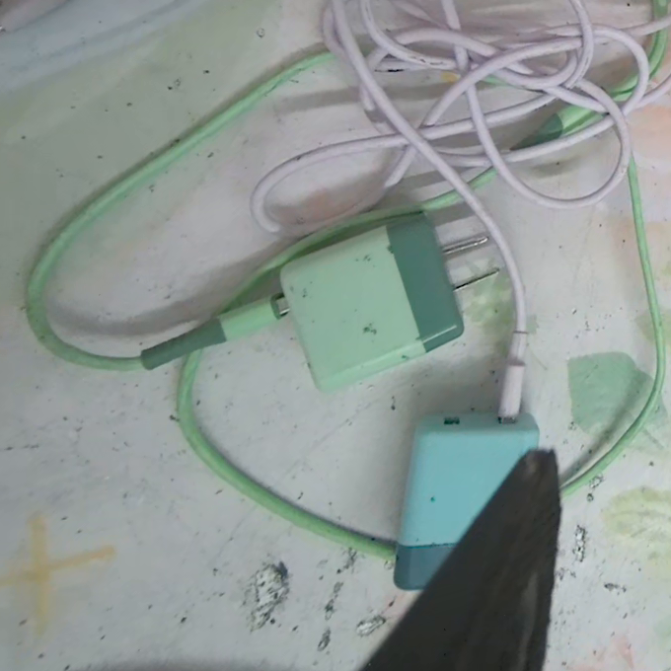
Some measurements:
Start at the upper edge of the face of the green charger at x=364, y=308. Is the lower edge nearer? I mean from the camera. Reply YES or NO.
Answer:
NO
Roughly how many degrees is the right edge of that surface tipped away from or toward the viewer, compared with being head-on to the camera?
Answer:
7 degrees toward
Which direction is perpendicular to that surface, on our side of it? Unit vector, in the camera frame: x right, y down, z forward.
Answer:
[-0.14, 0.20, -0.97]
